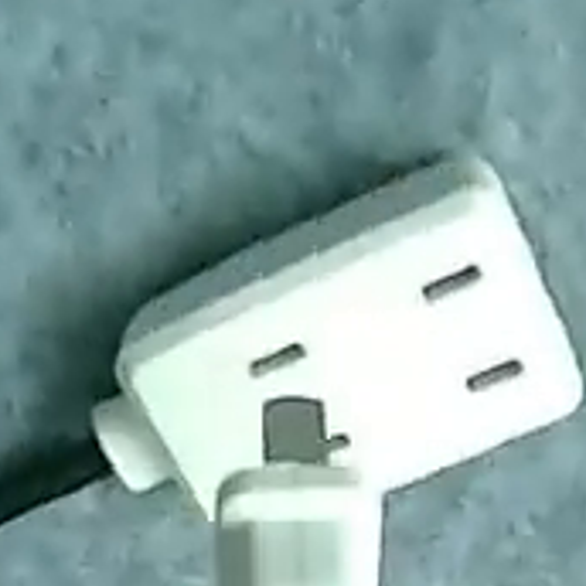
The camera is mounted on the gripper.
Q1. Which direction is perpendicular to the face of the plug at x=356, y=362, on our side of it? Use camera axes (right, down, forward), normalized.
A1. x=-0.04, y=0.23, z=-0.97

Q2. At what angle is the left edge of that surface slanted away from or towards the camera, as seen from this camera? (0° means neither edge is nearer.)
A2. 0 degrees.

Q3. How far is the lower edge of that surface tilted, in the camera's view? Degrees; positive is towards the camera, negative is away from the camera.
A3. -16

